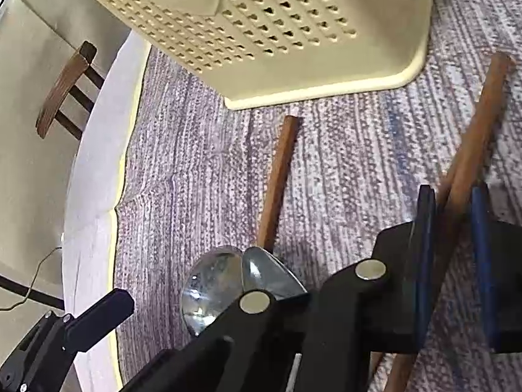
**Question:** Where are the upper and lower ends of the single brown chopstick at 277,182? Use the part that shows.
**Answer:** 293,115 and 263,249

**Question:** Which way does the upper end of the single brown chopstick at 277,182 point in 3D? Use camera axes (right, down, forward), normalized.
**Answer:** (0.24, -0.95, 0.19)

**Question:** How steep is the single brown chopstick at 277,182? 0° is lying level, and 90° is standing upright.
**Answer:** 0 degrees.

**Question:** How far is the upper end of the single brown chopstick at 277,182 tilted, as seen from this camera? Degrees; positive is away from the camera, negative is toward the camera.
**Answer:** 14

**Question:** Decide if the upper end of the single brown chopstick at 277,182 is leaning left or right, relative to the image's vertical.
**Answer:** Right.

